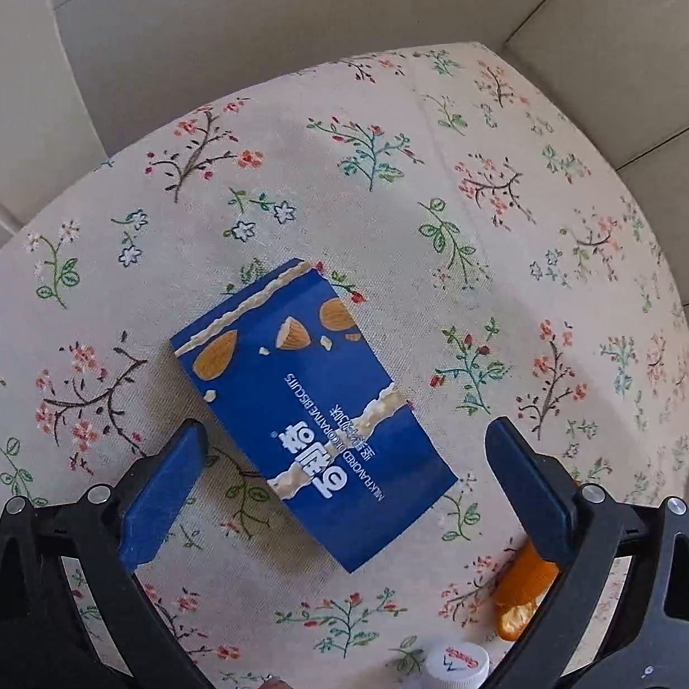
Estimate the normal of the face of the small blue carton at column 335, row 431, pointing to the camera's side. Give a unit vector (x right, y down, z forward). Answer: x=0.29, y=-0.10, z=-0.95
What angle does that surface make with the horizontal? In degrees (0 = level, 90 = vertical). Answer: 2°
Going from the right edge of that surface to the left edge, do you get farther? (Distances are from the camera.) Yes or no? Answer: no
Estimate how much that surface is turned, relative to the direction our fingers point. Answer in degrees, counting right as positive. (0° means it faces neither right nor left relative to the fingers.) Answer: 19
